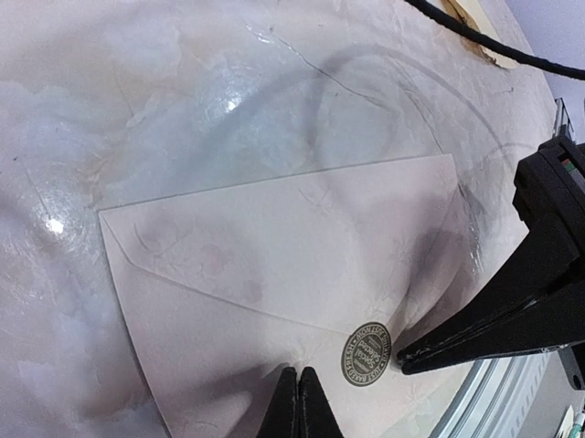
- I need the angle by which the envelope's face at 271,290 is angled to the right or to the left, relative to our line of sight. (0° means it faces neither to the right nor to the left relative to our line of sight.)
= Right by 26°
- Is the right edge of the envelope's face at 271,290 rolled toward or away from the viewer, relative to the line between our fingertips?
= Away
